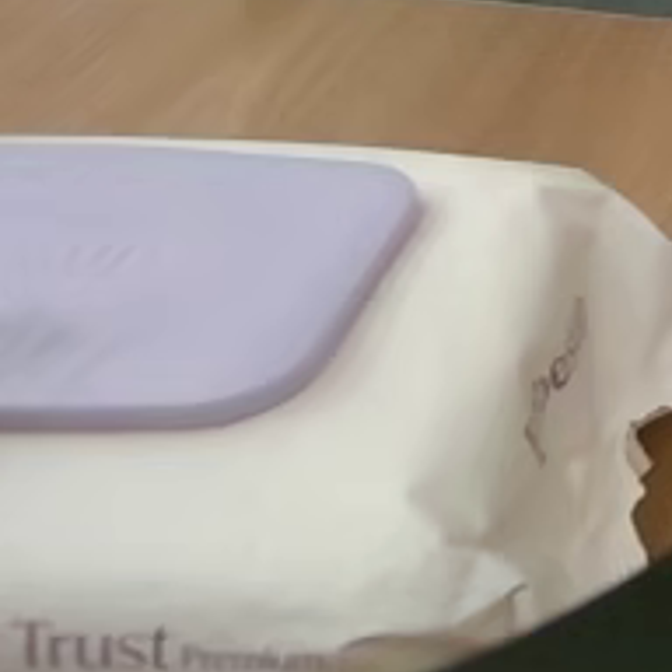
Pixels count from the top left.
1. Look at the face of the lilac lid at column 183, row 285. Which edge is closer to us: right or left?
Right
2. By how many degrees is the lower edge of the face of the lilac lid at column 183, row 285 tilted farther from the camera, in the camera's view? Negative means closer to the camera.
-50
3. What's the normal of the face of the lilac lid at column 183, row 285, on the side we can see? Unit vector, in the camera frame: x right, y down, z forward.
(-0.17, -0.72, -0.67)
